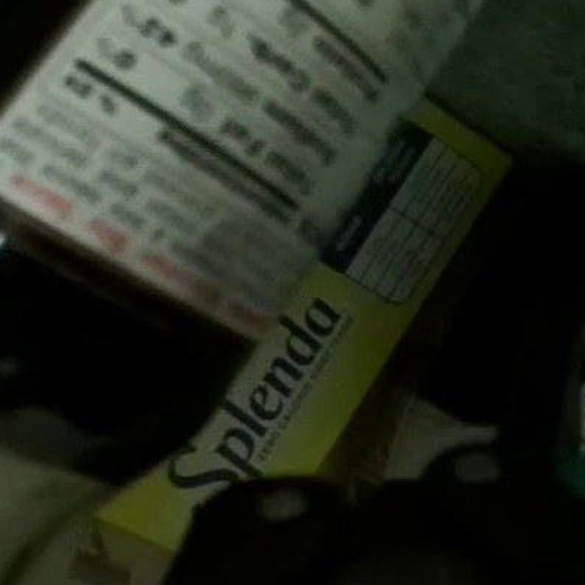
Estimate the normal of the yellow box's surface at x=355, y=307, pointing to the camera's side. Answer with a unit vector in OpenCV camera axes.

[0.26, 0.24, -0.93]

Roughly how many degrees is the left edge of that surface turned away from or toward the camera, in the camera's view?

toward the camera by 19 deg

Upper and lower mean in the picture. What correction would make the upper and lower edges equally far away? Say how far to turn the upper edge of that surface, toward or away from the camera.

turn it away from the camera by 16 deg

